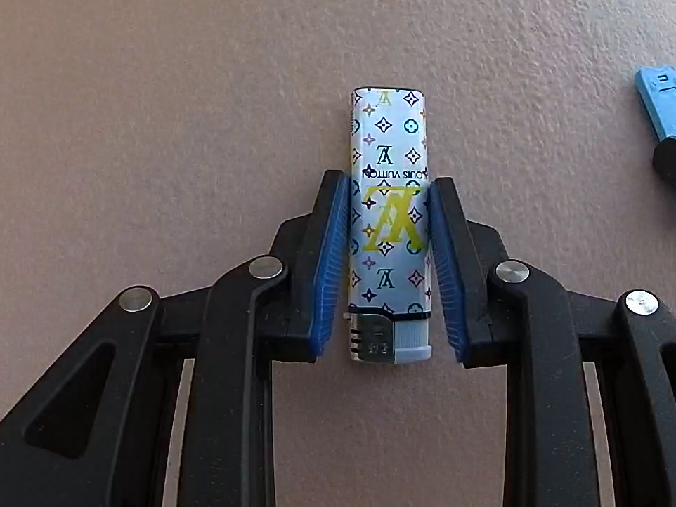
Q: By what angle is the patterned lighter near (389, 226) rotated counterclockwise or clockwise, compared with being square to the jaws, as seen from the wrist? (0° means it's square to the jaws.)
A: 0°.
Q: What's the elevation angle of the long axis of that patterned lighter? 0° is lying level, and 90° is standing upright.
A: 2°.
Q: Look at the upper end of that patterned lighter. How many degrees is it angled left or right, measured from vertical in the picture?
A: 0°.
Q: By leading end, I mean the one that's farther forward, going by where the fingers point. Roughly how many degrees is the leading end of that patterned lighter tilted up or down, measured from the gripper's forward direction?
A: Up by 50°.
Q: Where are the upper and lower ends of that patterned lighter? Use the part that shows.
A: (389, 87) and (388, 363)
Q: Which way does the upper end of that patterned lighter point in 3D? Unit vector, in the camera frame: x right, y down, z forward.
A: (0.03, -1.00, 0.01)
